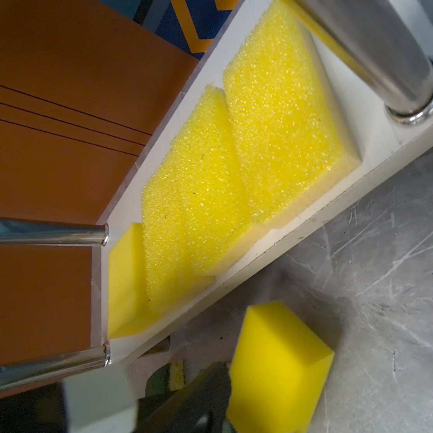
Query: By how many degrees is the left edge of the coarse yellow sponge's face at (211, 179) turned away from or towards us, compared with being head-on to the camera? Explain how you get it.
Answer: Normal (right, down, forward): [-0.88, -0.11, -0.46]
Result: away by 64°
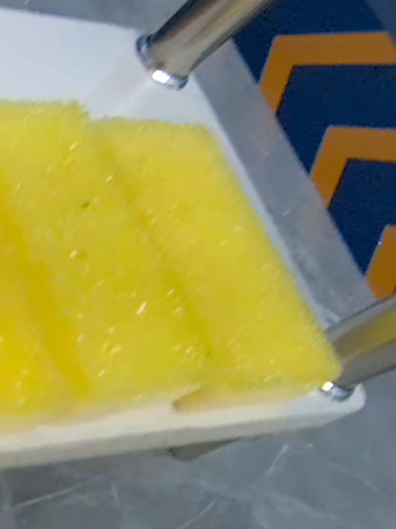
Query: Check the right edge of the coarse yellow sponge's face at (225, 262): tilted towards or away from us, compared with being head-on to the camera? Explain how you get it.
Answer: Normal (right, down, forward): [0.75, -0.52, -0.42]
Result: away
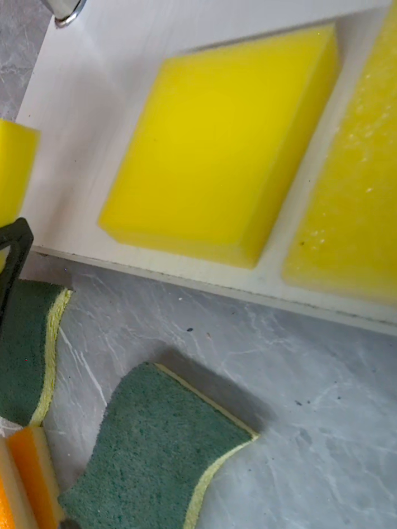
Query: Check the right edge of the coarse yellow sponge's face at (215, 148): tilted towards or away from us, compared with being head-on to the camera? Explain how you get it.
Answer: Normal (right, down, forward): [-0.32, -0.32, -0.89]
Result: towards
